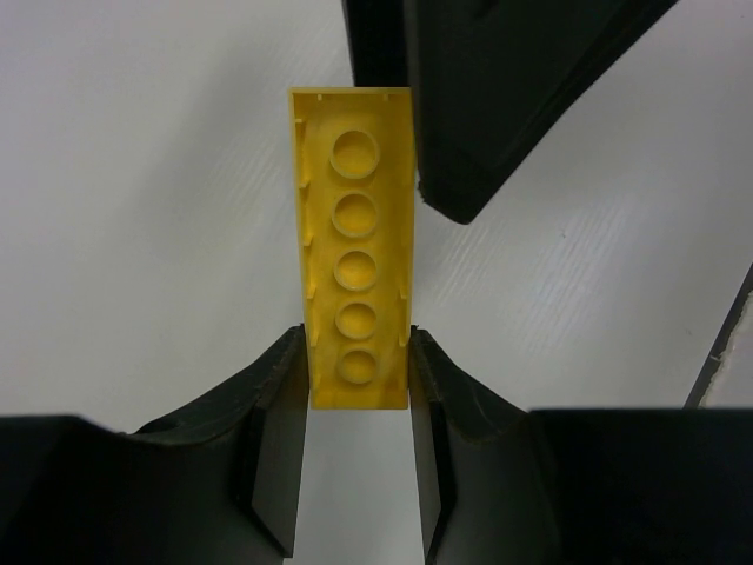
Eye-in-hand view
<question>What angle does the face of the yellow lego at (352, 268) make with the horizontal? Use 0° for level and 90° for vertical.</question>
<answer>23°</answer>
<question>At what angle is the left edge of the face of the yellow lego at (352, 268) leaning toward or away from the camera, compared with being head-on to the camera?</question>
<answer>0°</answer>
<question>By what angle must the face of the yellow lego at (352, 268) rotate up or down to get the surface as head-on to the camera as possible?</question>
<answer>Turn it up by 18°</answer>
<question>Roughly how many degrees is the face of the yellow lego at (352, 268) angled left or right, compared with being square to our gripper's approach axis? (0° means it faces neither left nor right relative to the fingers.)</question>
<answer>Right by 3°</answer>
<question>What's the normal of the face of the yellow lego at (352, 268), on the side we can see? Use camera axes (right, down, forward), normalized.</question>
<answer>[0.04, 0.34, -0.94]</answer>
